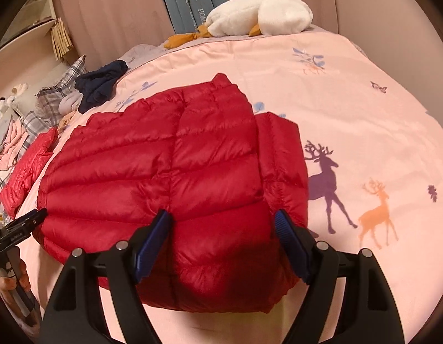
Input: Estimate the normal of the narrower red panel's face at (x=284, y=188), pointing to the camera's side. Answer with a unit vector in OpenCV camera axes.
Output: [0.18, -0.50, -0.85]
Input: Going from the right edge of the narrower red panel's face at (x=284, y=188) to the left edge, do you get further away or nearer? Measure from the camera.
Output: Nearer.
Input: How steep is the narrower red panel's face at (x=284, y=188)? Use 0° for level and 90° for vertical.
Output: 25°.
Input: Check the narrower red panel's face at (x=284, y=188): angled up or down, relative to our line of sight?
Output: Up.
